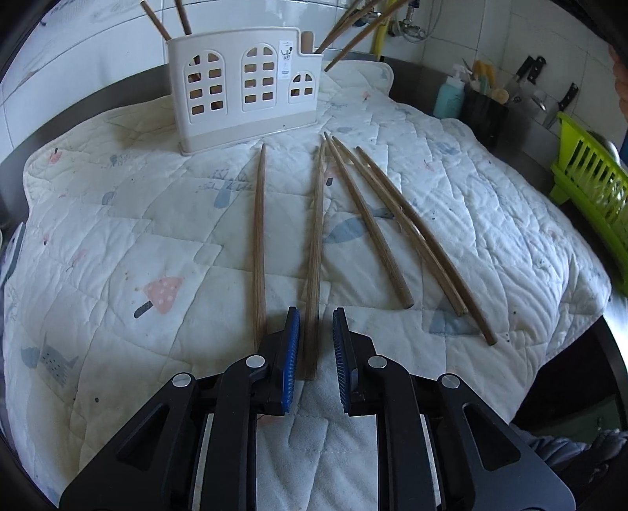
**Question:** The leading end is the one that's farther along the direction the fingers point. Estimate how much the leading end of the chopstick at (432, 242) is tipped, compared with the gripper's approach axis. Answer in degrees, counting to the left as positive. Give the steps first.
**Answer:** Ends: upper (356, 148); lower (493, 345)
Axis, lower to upper (right, down, forward): [-0.28, -0.76, 0.58]
Fingers: [0.00, -0.27, 0.96]
Result: 20

